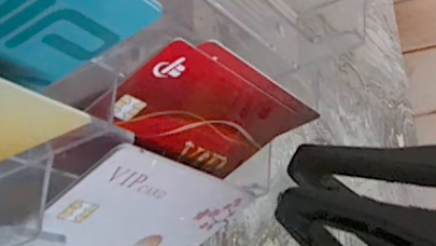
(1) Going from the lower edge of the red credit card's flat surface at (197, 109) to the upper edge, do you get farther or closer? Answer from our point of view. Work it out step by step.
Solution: Normal (right, down, forward): [0.43, 0.71, -0.56]
Result: closer
